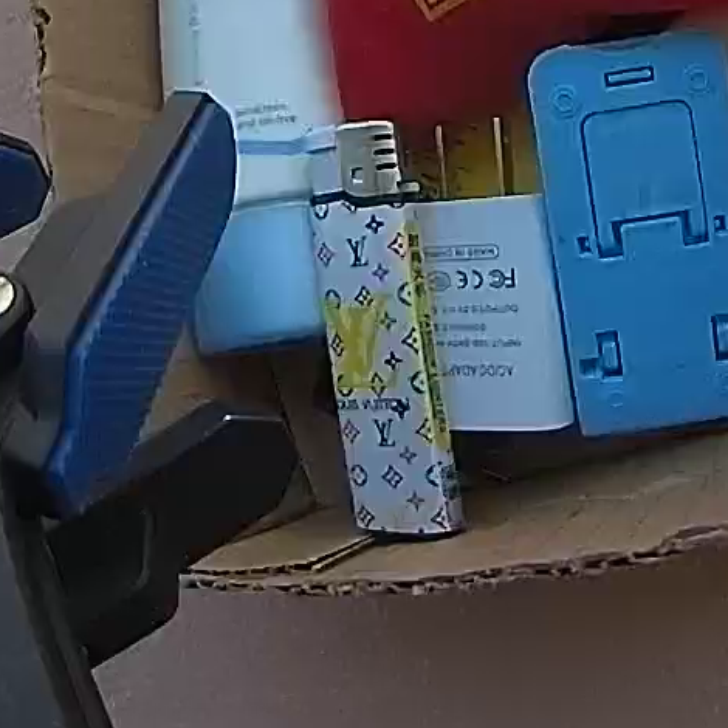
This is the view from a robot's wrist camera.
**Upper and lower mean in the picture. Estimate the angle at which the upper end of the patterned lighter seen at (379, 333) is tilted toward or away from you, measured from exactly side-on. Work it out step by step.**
Ends: upper (357, 123); lower (407, 540)
Axis, lower to upper (right, down, forward): [-0.10, -0.99, -0.09]
Result: Toward by 4 degrees

